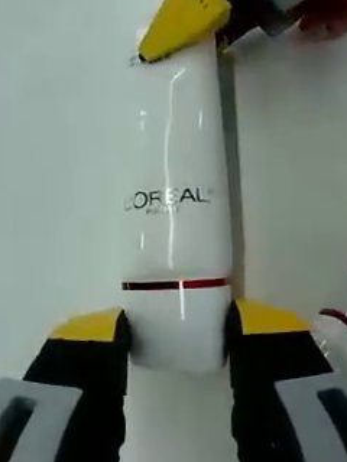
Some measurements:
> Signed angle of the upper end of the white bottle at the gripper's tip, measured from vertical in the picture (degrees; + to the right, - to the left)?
-2
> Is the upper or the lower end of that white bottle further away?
upper
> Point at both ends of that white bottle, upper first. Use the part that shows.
170,42 and 181,373
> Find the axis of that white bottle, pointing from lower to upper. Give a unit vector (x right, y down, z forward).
[-0.03, -0.99, 0.13]
